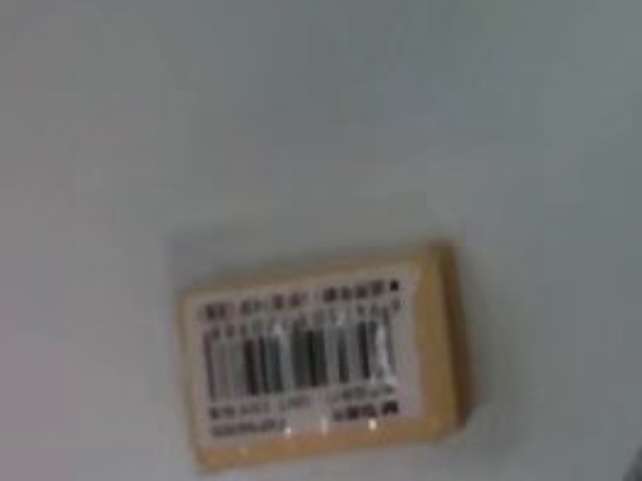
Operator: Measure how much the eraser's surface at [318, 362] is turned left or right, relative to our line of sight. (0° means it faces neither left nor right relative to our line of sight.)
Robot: left by 15 degrees
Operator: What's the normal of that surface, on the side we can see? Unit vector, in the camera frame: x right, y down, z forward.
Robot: x=-0.26, y=0.05, z=-0.96
